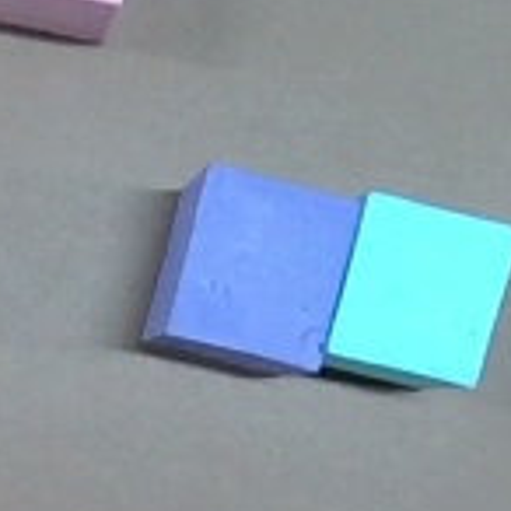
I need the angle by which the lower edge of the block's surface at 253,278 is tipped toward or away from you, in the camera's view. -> toward by 5 deg
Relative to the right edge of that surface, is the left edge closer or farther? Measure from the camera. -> closer
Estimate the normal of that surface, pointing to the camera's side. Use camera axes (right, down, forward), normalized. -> (0.22, -0.09, -0.97)
